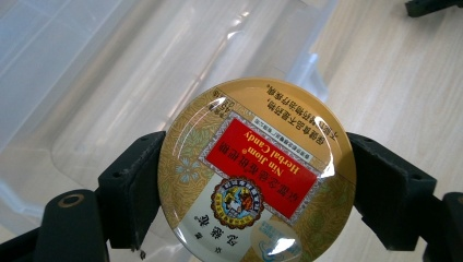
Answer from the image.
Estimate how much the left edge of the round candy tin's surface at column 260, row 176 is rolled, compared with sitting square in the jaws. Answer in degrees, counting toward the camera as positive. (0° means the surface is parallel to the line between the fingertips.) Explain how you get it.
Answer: Normal (right, down, forward): [0.00, -0.06, -1.00]
Line between the fingertips: [1.00, 0.00, 0.00]
Result: 0
